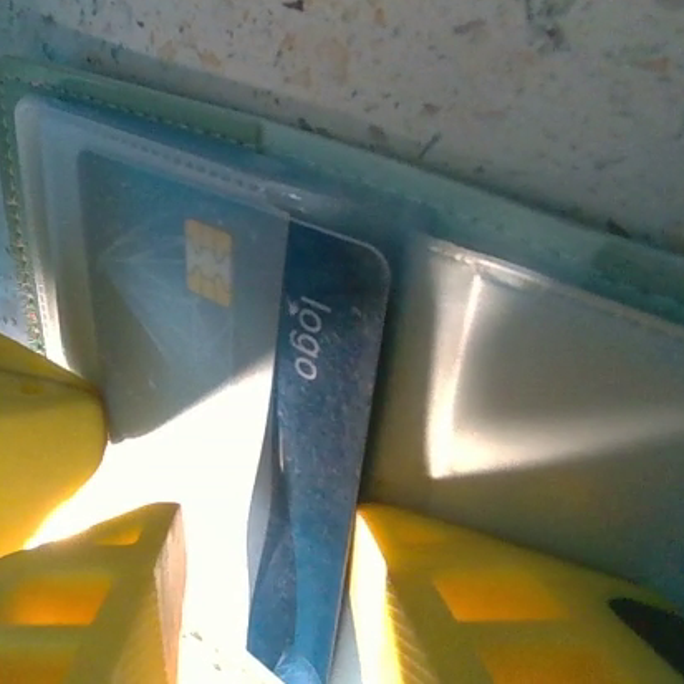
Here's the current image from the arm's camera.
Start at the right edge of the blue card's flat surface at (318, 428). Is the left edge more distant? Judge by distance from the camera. yes
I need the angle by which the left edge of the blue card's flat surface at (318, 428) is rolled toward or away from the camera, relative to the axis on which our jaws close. away from the camera by 39°
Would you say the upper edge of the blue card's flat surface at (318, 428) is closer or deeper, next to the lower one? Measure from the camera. closer
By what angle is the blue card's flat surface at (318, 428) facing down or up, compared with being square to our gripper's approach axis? up by 4°
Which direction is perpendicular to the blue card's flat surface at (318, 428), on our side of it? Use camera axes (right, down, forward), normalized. (-0.54, 0.35, -0.76)
